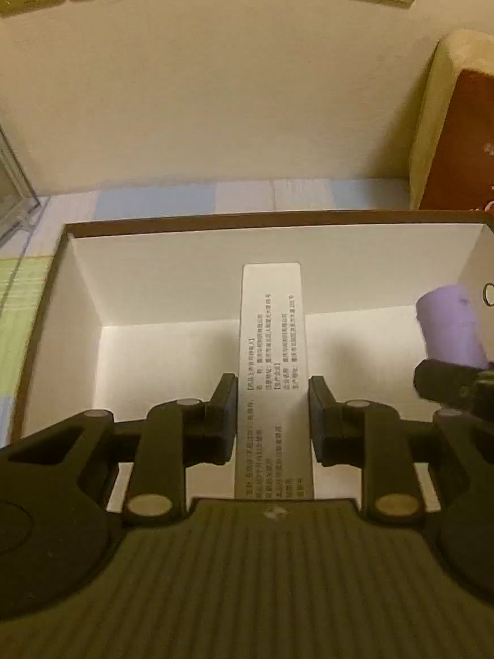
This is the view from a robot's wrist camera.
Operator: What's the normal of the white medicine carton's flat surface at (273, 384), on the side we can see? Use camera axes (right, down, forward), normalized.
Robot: [-0.05, -0.59, -0.81]
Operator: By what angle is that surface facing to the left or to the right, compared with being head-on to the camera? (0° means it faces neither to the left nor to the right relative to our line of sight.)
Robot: 0 degrees.
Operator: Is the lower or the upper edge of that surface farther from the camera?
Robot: The upper edge.
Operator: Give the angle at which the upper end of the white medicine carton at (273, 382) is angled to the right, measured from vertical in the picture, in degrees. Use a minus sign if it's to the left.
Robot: -1
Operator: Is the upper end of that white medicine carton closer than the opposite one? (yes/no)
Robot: No.
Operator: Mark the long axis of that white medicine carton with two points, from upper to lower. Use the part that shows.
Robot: (272, 263) and (275, 499)
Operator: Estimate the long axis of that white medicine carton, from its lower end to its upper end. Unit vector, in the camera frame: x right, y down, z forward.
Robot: [0.03, -0.80, 0.59]
